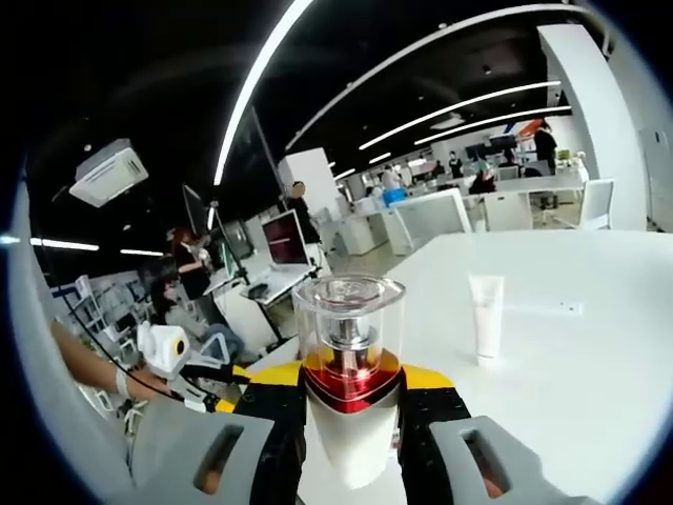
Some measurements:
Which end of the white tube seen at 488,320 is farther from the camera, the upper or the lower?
The lower end
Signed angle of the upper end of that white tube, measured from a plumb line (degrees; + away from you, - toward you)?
3
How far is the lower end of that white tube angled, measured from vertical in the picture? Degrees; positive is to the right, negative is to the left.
0
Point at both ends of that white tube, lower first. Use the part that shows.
486,365 and 486,274
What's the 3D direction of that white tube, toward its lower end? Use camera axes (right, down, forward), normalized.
x=0.31, y=0.93, z=0.18
